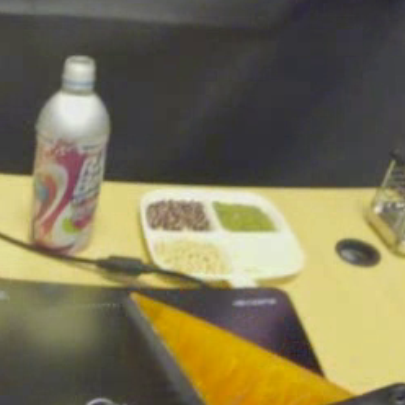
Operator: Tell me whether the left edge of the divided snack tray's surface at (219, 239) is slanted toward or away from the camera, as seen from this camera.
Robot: Toward
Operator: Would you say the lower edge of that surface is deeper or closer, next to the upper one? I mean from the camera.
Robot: Closer
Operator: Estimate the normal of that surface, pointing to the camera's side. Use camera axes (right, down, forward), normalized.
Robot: x=0.16, y=-0.84, z=-0.52
